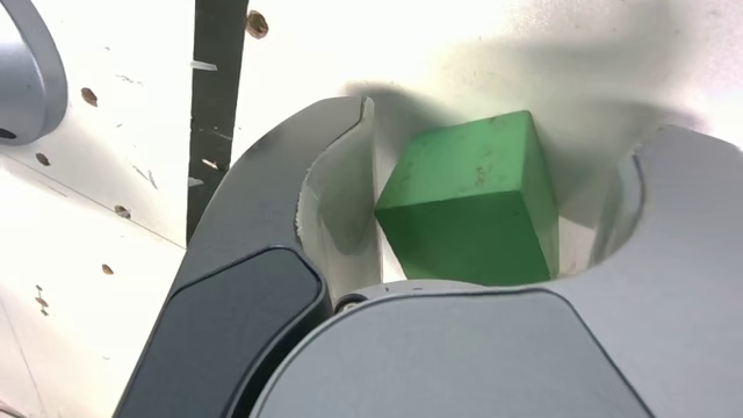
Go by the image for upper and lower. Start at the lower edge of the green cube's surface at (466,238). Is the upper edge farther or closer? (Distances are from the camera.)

Closer

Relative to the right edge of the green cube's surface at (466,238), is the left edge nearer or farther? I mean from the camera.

Farther

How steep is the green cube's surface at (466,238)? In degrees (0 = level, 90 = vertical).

3°

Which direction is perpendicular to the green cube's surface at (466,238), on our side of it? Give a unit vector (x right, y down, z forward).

(-0.33, 0.58, -0.74)

